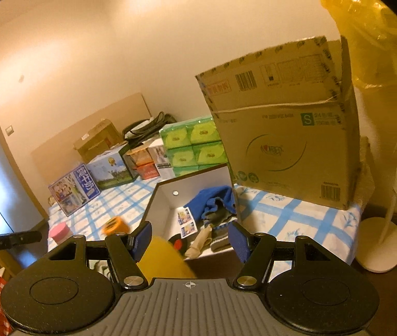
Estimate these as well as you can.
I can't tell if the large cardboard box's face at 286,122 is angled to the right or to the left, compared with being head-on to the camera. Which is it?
Left
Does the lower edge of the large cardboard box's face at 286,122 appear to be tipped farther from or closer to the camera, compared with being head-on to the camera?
Farther
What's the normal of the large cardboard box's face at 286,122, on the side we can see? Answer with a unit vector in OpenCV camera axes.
(-0.71, 0.53, -0.46)
